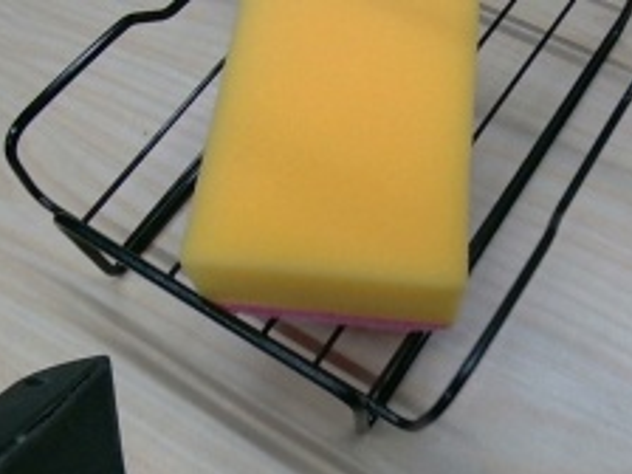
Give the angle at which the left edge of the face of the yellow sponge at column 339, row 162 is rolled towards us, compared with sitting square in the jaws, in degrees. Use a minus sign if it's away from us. -2
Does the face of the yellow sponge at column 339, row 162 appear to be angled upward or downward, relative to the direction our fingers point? up
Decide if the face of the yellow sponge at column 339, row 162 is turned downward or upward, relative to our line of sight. up
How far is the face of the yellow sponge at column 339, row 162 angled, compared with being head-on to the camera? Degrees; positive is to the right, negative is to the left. -4
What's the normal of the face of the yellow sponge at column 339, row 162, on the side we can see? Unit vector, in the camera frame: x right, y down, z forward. x=-0.09, y=-0.46, z=-0.88
